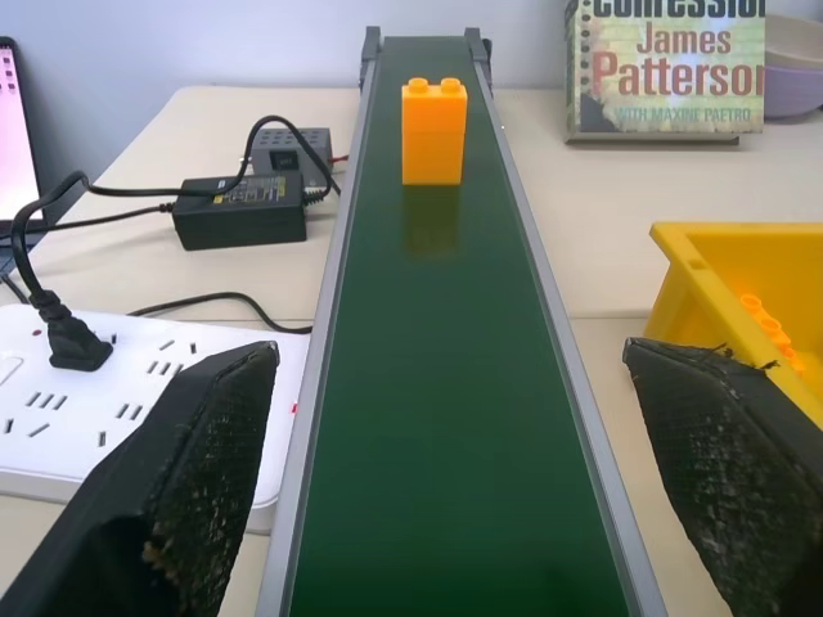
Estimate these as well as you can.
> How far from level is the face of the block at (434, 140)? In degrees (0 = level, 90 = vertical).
88 degrees.
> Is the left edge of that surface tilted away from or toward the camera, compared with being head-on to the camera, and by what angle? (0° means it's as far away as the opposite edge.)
2 degrees toward.
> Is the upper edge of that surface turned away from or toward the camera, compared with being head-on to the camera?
Toward.
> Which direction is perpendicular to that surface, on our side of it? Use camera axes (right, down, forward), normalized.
[-0.01, 0.68, -0.73]
